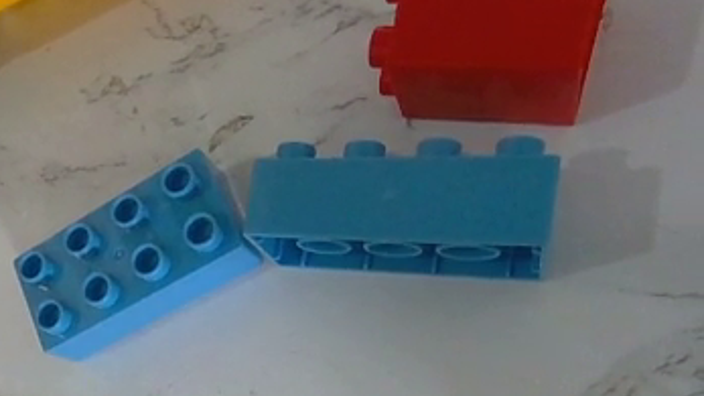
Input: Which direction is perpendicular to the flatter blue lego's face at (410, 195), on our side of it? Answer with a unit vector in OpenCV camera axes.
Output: [-0.17, -0.32, -0.93]
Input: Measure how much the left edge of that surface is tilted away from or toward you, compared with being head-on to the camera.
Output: 7 degrees away.
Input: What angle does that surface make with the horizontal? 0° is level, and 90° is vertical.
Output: 1 degree.
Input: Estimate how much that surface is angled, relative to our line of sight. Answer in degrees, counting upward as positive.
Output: 19
